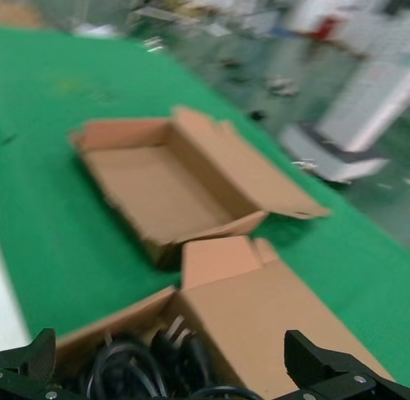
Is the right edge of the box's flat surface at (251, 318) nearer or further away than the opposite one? further away
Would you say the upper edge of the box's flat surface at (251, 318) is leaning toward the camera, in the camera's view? no
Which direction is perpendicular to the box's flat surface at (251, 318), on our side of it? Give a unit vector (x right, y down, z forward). x=0.55, y=-0.73, z=-0.41
